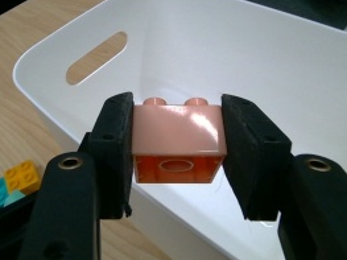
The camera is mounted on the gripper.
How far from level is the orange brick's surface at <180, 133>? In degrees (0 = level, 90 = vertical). 14°.
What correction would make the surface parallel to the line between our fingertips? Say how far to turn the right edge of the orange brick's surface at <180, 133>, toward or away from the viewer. 0°.
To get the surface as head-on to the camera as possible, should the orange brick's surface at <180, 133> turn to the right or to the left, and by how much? Turn it left by 5°.
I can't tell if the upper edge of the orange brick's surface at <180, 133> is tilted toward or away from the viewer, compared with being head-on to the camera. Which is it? Away.
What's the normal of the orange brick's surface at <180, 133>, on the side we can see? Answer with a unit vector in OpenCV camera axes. x=0.06, y=-0.41, z=-0.91
